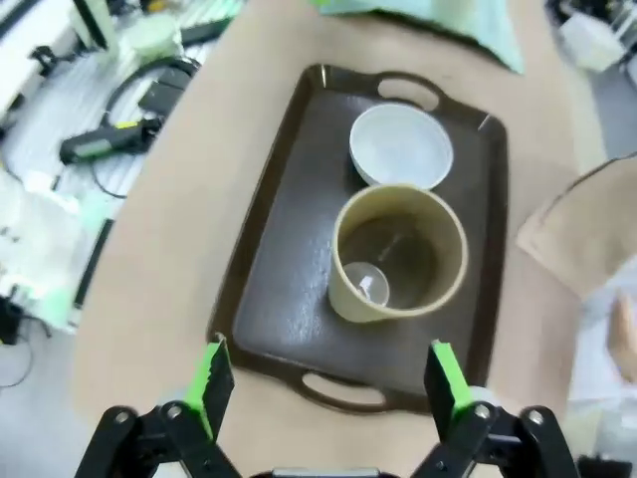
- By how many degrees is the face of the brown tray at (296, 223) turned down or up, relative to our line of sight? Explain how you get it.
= Normal (right, down, forward): [0.06, -0.33, -0.94]
Result: 22° up
